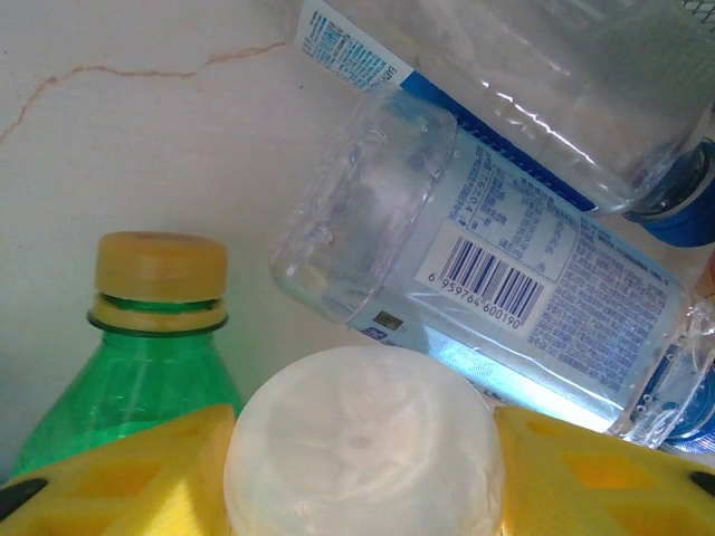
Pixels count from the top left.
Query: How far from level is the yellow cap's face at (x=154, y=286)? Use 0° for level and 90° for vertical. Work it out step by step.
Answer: Normal (right, down, forward): [0.16, -0.03, -0.99]
Up: [0.21, 0.17, -0.96]
Result: 12 degrees
